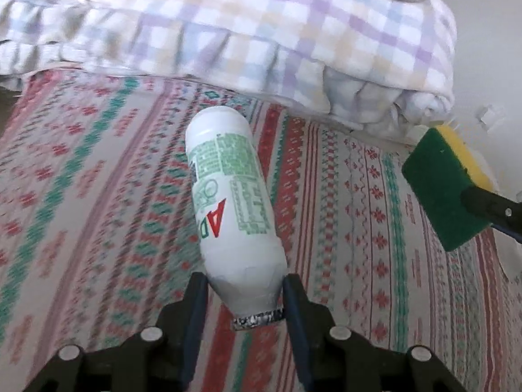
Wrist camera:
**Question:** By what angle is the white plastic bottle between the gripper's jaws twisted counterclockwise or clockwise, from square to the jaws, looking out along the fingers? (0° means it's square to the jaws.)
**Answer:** CCW by 14 degrees

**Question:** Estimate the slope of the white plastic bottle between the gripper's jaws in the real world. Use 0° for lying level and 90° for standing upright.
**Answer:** 4 degrees

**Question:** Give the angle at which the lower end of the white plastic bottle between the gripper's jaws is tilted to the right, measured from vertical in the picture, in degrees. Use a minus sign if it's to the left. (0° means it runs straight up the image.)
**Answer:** 11

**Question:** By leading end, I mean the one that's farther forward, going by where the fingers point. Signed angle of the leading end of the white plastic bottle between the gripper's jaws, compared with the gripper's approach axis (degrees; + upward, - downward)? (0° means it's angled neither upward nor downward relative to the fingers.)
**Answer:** 52

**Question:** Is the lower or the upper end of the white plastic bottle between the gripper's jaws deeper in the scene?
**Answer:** upper

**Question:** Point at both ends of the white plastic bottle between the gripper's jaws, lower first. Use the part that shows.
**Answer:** <256, 327> and <213, 106>

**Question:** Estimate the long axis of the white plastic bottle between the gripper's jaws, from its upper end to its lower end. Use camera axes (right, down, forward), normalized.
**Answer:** [0.21, 0.88, -0.43]

